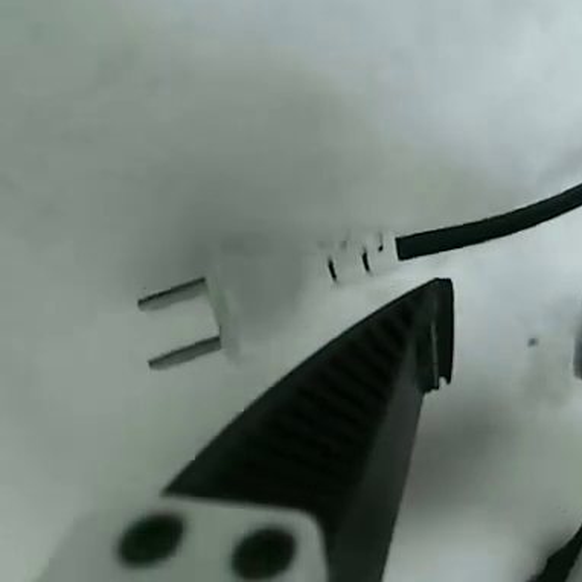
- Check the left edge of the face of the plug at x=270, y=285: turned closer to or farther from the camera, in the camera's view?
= farther from the camera
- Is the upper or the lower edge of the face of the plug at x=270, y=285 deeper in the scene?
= the lower edge
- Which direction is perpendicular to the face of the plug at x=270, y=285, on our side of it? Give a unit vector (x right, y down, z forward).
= (-0.25, 0.56, -0.79)
